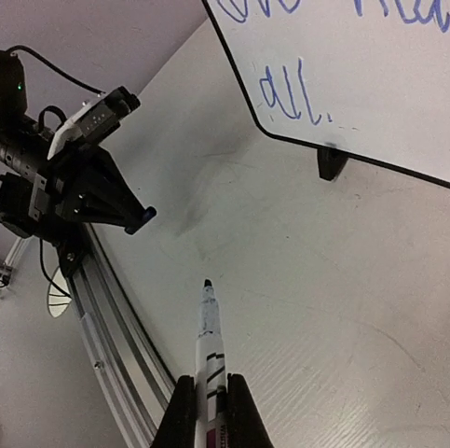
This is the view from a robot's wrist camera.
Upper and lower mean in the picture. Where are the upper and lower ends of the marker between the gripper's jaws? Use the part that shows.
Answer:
(209,279) and (211,447)
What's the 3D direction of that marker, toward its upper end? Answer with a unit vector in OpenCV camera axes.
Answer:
x=-0.05, y=-0.48, z=0.87
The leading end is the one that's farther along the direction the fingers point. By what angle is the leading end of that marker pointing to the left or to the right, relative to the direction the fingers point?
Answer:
1° left.
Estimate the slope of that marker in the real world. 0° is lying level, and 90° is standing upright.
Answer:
25°.
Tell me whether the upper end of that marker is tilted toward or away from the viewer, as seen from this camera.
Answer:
Away.
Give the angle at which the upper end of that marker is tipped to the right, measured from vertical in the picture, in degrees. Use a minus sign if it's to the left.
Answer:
-1
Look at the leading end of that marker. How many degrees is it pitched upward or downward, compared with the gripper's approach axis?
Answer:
3° up.
